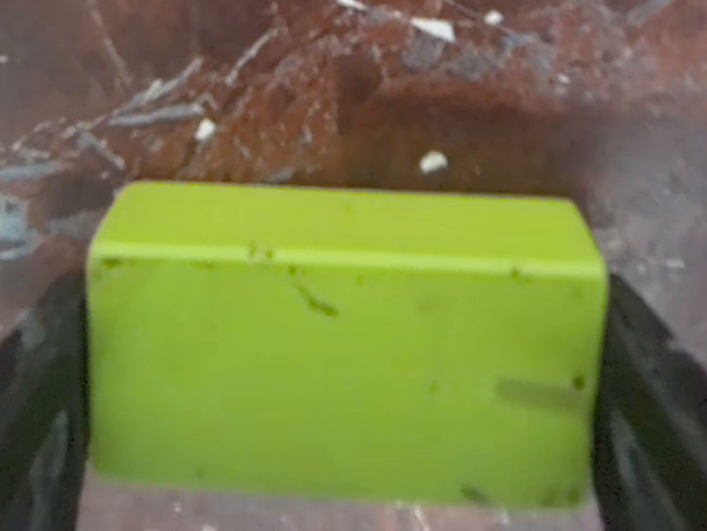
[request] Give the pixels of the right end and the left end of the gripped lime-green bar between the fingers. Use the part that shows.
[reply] x=615, y=379 and x=73, y=328
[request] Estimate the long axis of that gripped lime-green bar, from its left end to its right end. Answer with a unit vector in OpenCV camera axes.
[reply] x=1.00, y=0.07, z=0.03
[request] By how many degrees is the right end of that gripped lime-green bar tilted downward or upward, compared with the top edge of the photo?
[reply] Down by 5°.
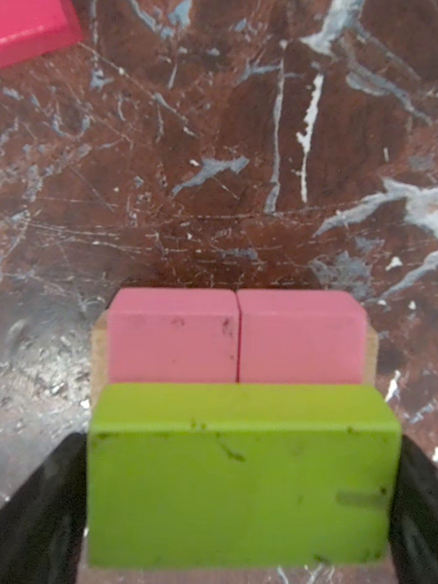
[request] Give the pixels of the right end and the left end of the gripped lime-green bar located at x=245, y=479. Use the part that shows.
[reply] x=410, y=477 and x=83, y=482
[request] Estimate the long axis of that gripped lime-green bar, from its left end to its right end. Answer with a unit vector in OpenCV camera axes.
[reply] x=1.00, y=0.02, z=0.05
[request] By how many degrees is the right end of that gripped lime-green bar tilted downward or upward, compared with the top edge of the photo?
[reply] Up by 1°.
